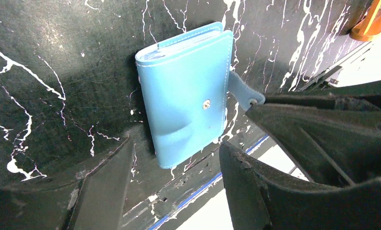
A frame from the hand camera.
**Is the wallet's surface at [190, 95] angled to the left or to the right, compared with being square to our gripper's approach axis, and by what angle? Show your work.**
Normal (right, down, forward): [0.61, 0.51, -0.61]
Fingers: [-0.04, -0.76, 0.65]
Result: right by 36°

